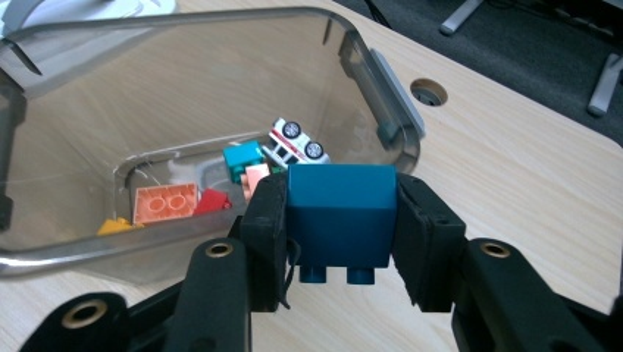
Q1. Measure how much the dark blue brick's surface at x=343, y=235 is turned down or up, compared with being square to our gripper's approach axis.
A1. 0°

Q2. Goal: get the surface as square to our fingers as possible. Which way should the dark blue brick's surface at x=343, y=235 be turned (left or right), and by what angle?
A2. turn it 2° right

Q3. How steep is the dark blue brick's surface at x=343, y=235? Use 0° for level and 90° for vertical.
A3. 49°

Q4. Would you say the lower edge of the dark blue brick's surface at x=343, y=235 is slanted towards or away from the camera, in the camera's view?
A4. away

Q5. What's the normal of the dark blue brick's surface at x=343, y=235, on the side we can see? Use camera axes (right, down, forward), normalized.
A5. x=-0.03, y=0.30, z=-0.95

